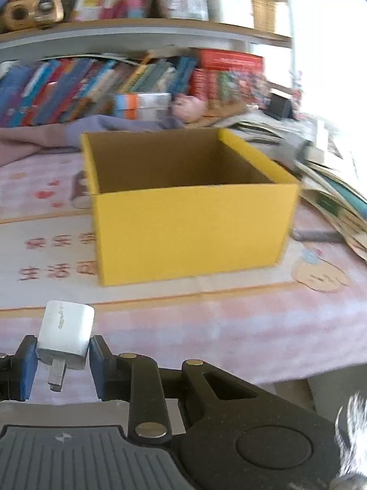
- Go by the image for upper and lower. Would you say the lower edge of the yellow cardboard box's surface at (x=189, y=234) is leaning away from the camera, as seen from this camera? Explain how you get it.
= Normal (right, down, forward): [0.30, 0.61, -0.74]
Result: Yes.
